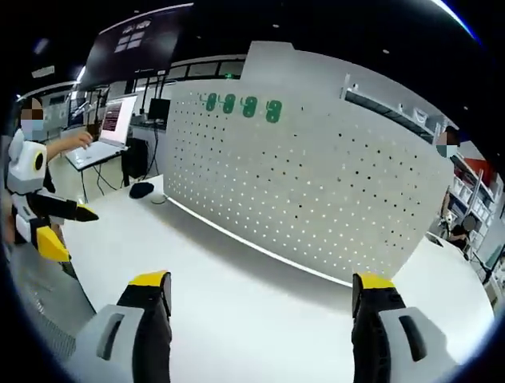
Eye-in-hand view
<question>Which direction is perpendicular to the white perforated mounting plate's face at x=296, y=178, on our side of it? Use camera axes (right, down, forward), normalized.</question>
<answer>x=-0.44, y=0.29, z=-0.85</answer>
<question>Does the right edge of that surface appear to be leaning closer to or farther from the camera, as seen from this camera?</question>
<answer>closer to the camera</answer>
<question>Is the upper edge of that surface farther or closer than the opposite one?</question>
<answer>closer</answer>
